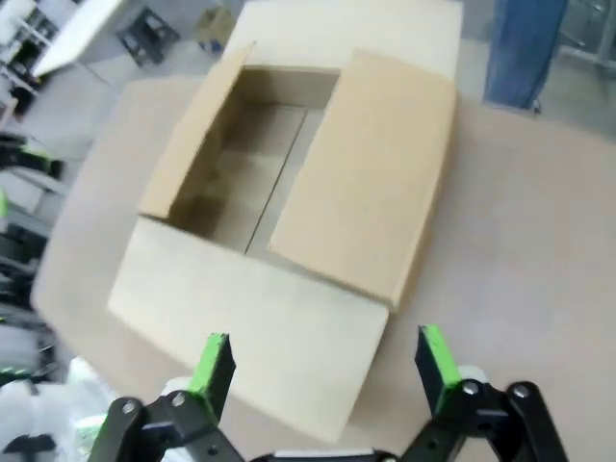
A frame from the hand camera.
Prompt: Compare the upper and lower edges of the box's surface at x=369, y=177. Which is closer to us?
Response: lower

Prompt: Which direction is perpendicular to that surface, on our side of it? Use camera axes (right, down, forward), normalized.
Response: [-0.10, -0.23, -0.97]

